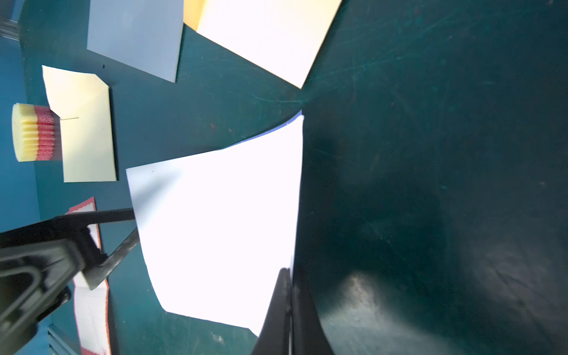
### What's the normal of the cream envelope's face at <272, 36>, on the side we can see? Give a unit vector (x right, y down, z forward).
(-0.50, 0.12, -0.86)

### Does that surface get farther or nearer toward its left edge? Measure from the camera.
farther

